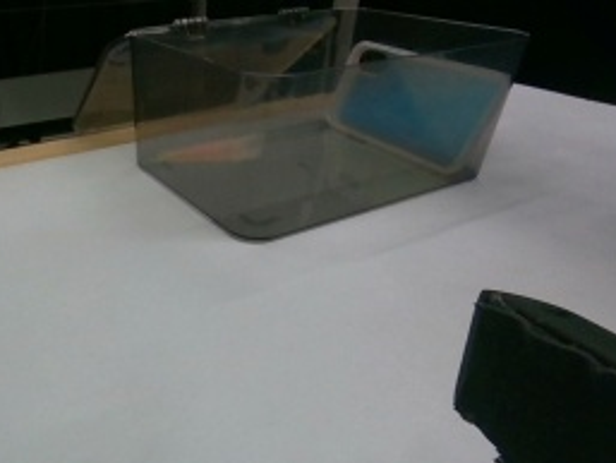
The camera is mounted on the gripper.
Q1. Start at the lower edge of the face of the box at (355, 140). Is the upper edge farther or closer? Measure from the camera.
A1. Closer

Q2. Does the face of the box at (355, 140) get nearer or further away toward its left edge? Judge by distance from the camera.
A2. Nearer

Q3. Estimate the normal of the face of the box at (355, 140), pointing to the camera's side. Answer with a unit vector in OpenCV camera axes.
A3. (0.64, 0.46, -0.62)

